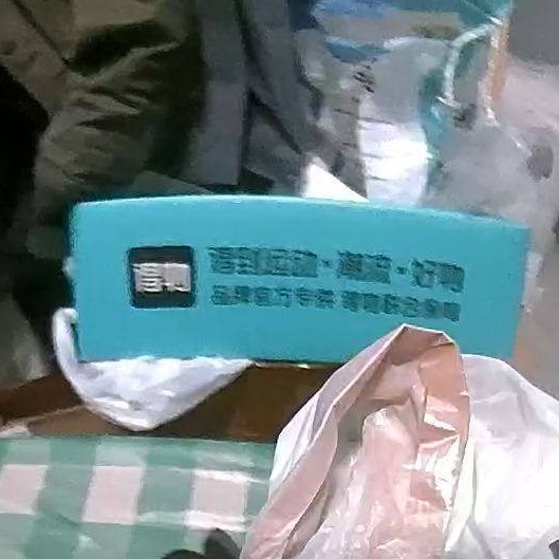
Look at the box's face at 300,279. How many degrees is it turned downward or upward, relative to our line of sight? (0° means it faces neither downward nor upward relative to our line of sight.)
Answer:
down by 12 deg
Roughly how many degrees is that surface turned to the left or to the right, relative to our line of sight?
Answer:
left by 2 deg
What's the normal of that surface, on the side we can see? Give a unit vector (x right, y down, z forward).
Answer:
x=-0.06, y=0.21, z=-0.98
